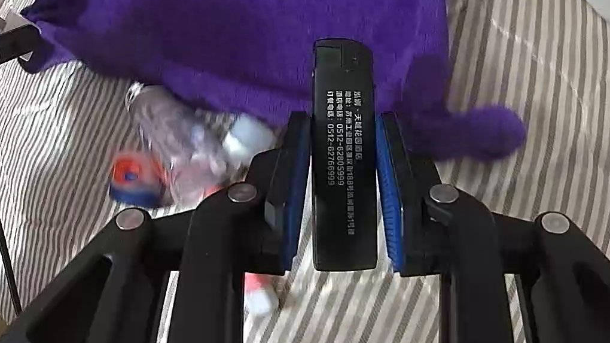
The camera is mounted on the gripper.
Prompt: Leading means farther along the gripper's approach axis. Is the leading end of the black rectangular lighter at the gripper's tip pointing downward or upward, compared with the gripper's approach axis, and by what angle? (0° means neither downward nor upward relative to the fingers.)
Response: up by 54 degrees

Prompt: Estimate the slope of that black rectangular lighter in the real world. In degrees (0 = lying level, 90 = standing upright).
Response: 7 degrees

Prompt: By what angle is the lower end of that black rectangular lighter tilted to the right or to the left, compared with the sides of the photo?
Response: right by 2 degrees

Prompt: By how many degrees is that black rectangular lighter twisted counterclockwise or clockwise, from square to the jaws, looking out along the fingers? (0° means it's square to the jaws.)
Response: CCW by 2 degrees

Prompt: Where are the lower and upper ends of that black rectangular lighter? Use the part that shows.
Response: 348,271 and 341,38

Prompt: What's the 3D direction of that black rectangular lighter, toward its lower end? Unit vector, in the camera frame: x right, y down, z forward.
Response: (0.01, 1.00, 0.01)

